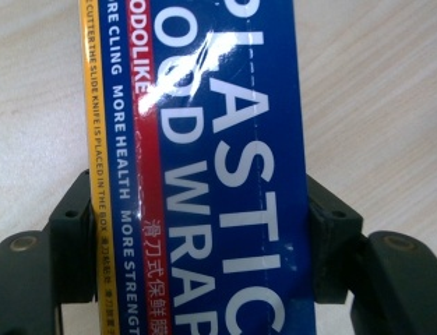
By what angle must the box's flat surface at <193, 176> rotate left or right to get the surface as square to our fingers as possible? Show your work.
Normal (right, down, forward): x=0.22, y=-0.01, z=-0.98
Fingers: x=-0.18, y=-0.30, z=0.94
Result: turn it left by 2°
